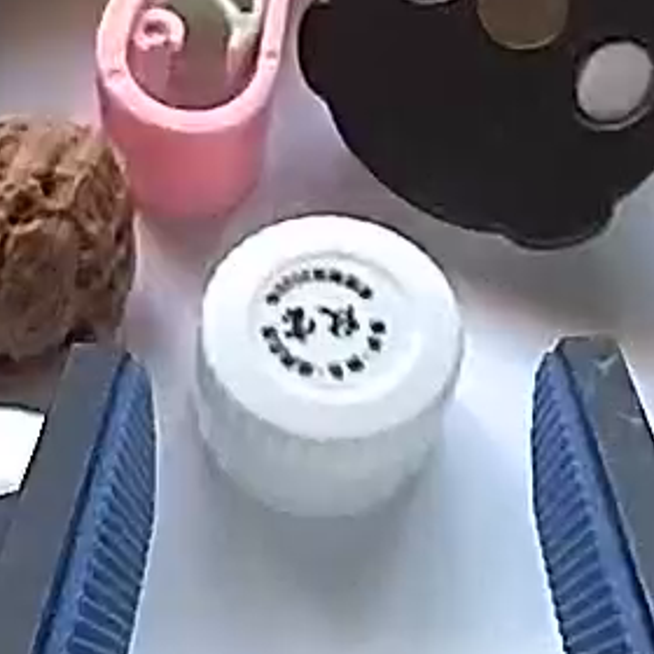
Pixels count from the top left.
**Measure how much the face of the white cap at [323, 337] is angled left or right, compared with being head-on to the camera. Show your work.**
Normal (right, down, forward): x=0.11, y=-0.45, z=-0.89
Result: Right by 7 deg

